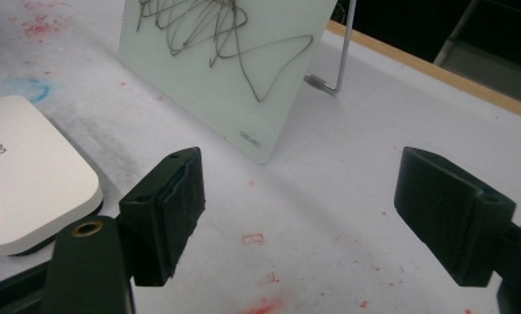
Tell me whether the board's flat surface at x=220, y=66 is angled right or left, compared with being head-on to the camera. left
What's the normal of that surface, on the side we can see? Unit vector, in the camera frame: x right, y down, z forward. x=-0.58, y=0.19, z=-0.80
